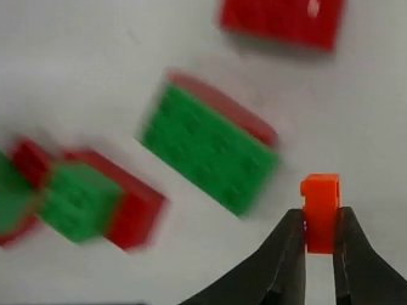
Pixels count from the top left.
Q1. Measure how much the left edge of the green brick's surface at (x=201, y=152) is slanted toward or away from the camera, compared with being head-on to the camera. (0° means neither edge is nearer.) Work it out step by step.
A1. Normal (right, down, forward): (-0.45, -0.03, -0.89)
Result: 27 deg away from the camera

